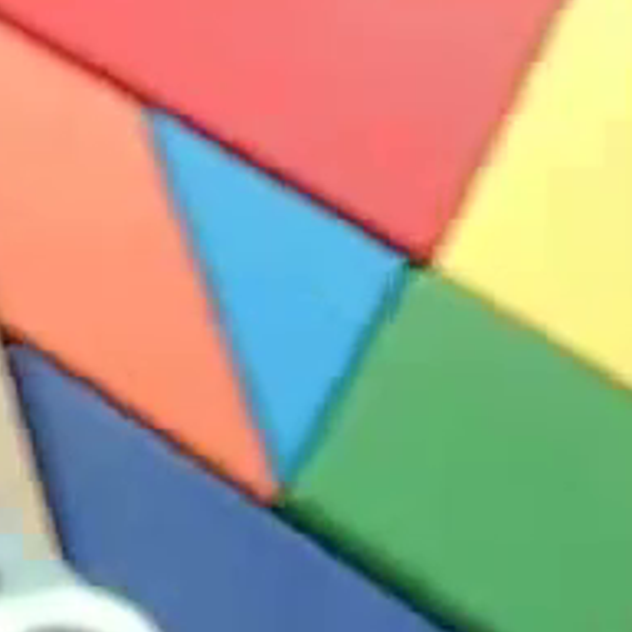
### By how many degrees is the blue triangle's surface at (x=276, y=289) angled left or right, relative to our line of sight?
right by 22 deg

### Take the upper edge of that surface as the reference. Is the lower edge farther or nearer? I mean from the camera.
nearer

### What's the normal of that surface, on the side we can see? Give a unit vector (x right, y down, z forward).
[0.37, -0.35, -0.86]

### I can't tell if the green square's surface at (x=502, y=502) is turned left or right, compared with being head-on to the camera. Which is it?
right

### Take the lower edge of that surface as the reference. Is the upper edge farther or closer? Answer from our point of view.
farther

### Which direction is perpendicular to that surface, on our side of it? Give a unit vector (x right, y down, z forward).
[0.38, -0.34, -0.86]

